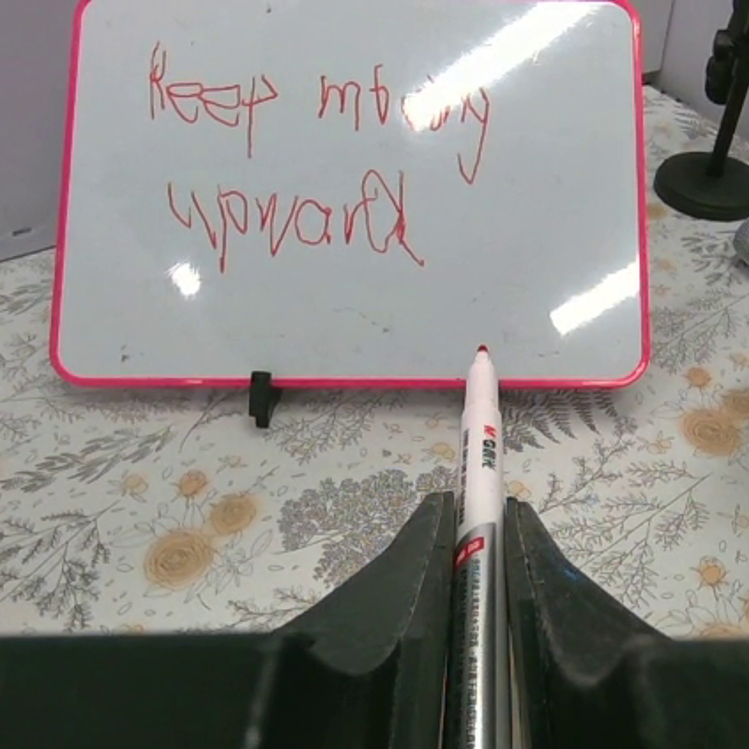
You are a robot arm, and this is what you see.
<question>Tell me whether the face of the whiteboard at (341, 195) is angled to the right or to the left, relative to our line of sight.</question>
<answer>to the left</answer>
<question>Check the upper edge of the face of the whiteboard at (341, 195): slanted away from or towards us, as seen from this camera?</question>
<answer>away from us</answer>
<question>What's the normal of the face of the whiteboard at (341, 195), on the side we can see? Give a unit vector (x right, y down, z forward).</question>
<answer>(-0.14, -0.17, -0.98)</answer>
